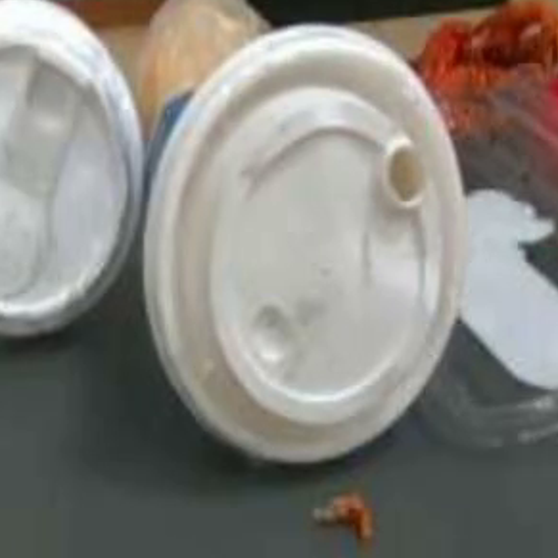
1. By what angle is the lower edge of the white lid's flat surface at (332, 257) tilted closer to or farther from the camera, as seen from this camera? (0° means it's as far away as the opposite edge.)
11° farther from the camera
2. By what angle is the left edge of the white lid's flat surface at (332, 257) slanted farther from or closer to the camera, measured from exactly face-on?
22° closer to the camera
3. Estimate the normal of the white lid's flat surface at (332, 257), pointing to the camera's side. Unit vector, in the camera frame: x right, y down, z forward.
x=0.32, y=0.19, z=-0.93
